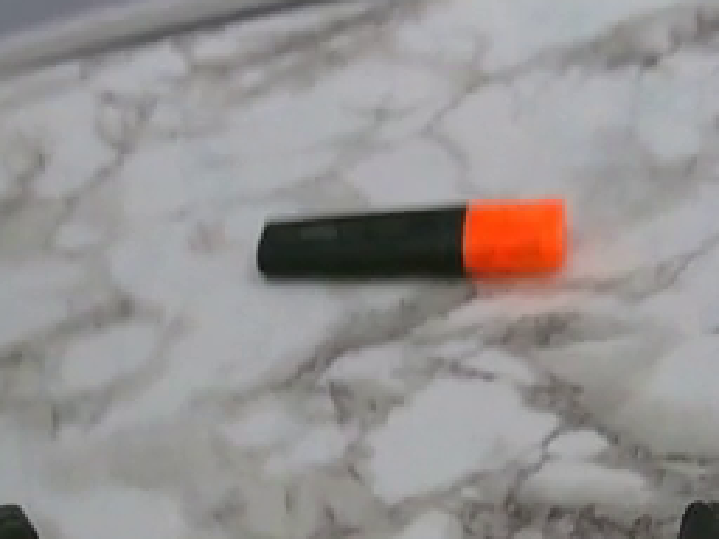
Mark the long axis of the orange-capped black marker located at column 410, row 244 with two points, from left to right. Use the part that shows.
column 256, row 252 and column 564, row 236
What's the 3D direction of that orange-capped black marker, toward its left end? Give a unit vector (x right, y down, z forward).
x=-0.96, y=0.05, z=0.27
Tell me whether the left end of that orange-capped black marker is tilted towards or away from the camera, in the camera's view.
away from the camera
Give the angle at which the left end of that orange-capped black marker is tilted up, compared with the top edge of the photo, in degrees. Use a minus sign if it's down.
-3
